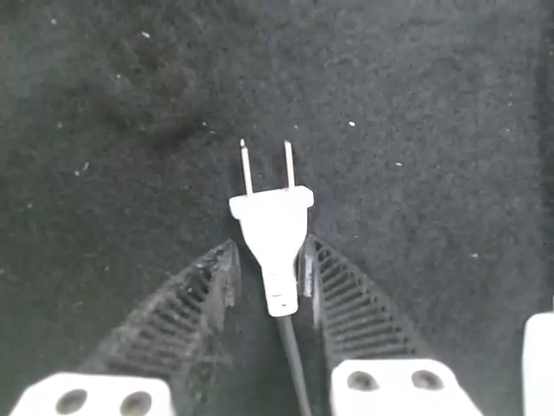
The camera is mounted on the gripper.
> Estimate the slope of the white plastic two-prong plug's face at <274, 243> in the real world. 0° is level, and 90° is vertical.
6 degrees
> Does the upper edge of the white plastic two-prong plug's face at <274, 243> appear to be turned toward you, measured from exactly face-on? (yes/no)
yes
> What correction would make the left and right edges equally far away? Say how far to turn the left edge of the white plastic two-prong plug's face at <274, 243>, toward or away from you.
turn it 7 degrees away from me
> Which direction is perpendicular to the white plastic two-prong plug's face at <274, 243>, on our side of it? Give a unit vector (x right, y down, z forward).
[0.13, 0.24, -0.96]
